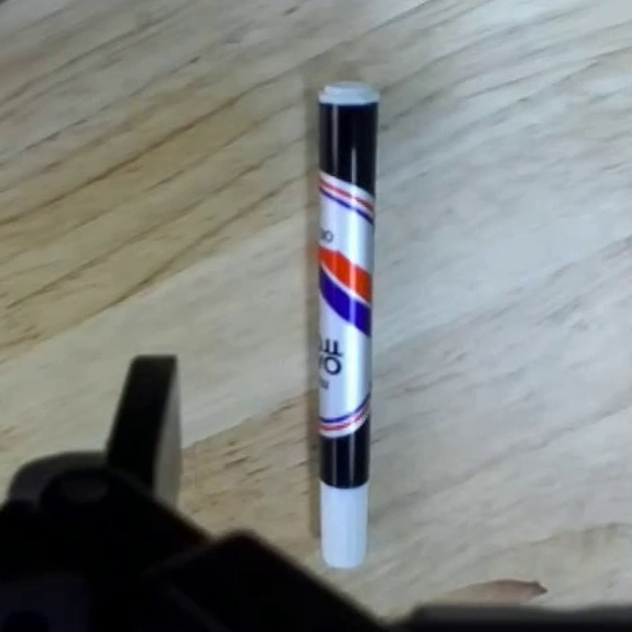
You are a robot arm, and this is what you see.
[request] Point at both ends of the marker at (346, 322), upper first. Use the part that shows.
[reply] (349, 83) and (343, 567)
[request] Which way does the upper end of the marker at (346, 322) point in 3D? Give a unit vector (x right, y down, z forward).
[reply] (0.00, -0.94, -0.35)
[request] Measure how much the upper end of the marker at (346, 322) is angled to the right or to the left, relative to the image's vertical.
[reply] to the right by 1°
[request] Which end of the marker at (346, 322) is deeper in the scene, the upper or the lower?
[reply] the lower end
